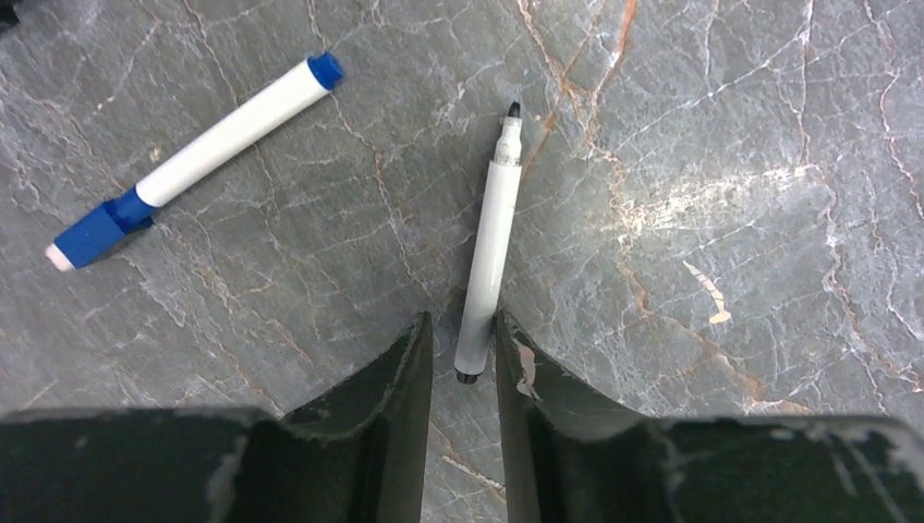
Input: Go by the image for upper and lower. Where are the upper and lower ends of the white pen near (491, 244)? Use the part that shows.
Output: (516, 102) and (466, 383)
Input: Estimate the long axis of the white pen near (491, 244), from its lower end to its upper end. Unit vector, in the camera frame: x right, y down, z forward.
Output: [0.14, -0.92, -0.36]
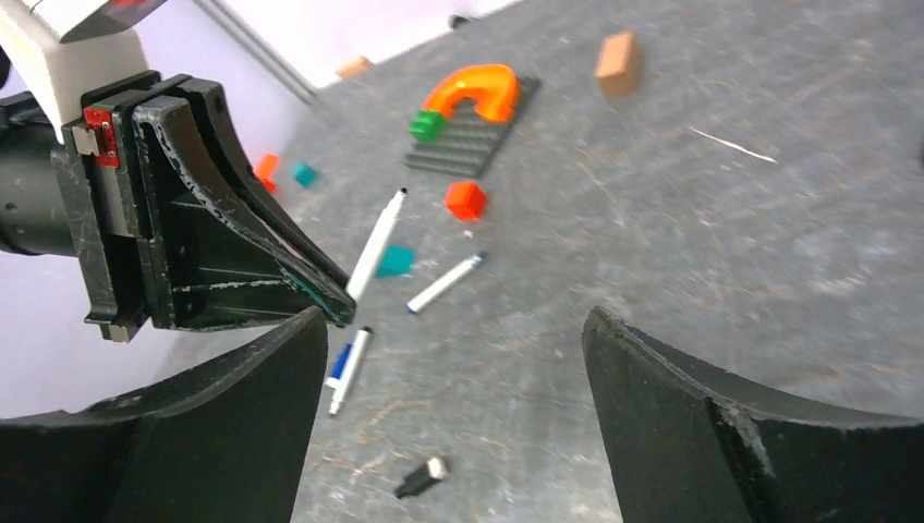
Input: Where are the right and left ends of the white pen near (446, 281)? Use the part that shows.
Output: (485, 252) and (407, 310)
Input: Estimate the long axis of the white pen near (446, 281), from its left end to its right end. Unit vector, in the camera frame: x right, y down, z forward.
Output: [0.78, -0.59, -0.19]
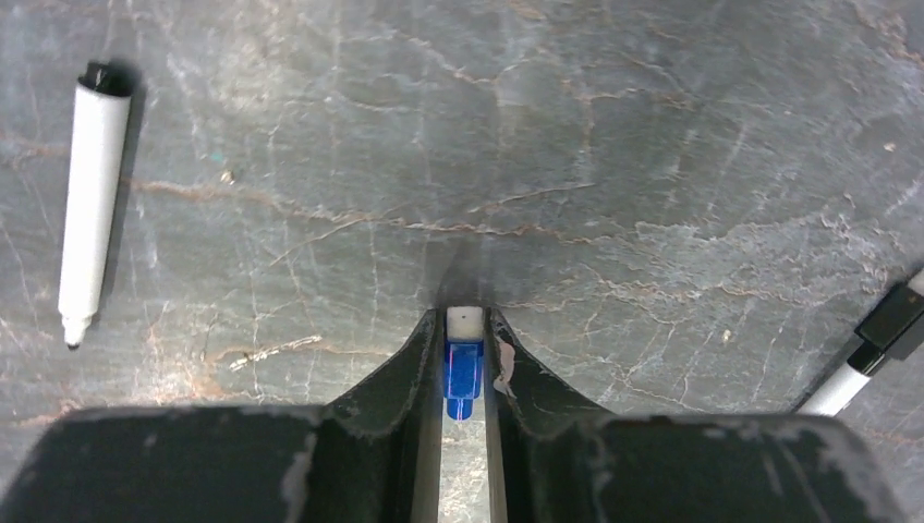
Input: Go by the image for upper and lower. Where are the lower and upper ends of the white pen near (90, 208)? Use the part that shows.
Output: (73, 349) and (107, 65)
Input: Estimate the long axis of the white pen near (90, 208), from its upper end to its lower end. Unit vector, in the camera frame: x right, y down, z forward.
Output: [-0.42, 0.81, 0.41]
